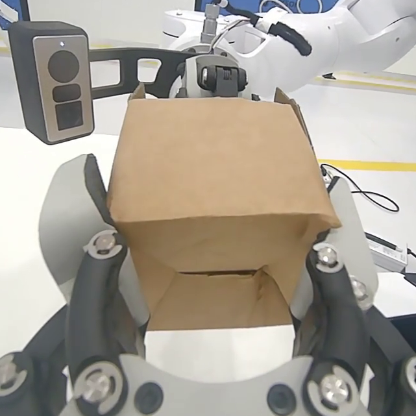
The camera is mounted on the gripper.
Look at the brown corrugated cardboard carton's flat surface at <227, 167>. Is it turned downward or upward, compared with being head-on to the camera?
up

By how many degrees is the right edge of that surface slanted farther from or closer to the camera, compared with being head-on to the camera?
farther by 5°

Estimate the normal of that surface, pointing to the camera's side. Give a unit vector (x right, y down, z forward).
[0.01, -0.54, -0.84]

